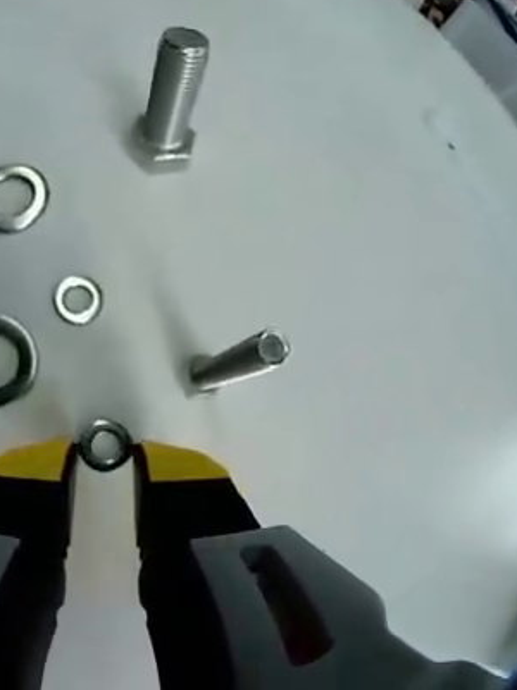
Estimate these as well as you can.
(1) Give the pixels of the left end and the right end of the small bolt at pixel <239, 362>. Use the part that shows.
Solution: <189, 381> and <288, 342>
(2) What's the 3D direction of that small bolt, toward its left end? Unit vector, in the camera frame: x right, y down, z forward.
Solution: [-0.46, 0.20, 0.87]
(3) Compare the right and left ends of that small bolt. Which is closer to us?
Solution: Right
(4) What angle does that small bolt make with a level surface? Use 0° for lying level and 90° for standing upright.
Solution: 88 deg
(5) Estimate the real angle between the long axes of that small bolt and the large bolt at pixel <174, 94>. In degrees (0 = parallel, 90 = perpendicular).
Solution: 4 deg
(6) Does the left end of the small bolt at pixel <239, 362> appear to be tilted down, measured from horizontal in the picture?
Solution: Yes
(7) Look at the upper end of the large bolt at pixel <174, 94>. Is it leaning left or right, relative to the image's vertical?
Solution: Right
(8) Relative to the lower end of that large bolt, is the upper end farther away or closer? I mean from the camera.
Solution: Closer
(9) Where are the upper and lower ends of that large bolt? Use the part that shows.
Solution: <185, 27> and <161, 162>
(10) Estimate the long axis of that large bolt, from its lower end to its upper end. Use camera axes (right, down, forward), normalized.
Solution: [0.39, -0.21, -0.89]
